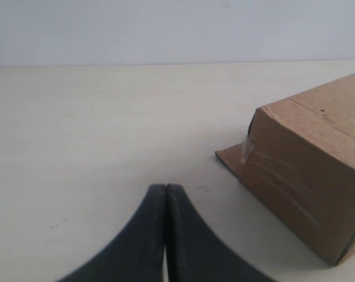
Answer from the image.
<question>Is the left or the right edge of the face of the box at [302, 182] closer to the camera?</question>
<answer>Right</answer>
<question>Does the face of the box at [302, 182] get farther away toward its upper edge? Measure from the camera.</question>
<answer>No</answer>
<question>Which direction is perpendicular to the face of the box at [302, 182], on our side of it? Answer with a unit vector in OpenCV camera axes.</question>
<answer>(-0.85, 0.26, -0.46)</answer>
